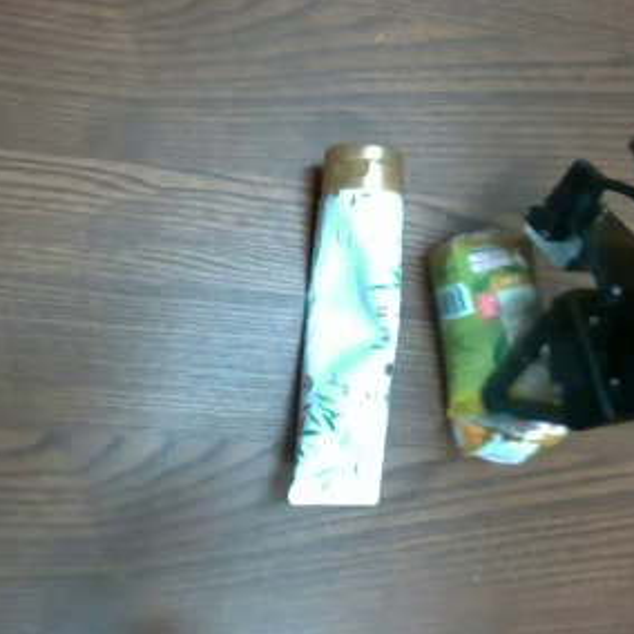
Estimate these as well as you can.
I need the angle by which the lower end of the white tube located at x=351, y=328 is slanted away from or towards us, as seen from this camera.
towards by 6 deg
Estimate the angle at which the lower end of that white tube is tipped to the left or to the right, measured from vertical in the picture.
left by 6 deg
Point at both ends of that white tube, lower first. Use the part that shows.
x=333, y=508 and x=369, y=145
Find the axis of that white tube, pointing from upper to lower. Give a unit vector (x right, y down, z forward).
(-0.10, 0.99, -0.11)
